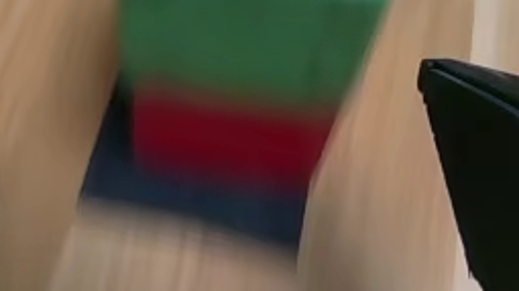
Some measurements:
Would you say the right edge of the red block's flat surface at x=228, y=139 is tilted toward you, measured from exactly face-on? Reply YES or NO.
YES

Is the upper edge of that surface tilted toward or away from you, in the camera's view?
toward

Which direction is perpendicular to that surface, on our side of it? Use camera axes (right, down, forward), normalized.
x=-0.14, y=0.89, z=-0.43

